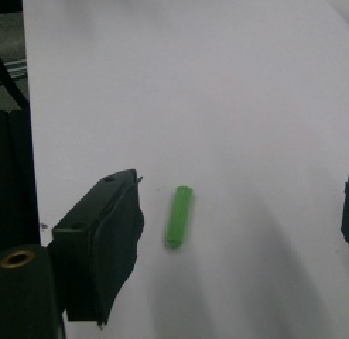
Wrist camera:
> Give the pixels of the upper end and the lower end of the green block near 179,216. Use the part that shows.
185,186 and 172,247
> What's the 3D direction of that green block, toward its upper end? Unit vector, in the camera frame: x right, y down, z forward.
(0.20, -0.83, 0.52)
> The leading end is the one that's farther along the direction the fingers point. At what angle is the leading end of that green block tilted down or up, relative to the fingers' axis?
Up by 39 deg.
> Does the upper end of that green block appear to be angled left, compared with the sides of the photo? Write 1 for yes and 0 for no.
0
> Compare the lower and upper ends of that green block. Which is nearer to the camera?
Lower.
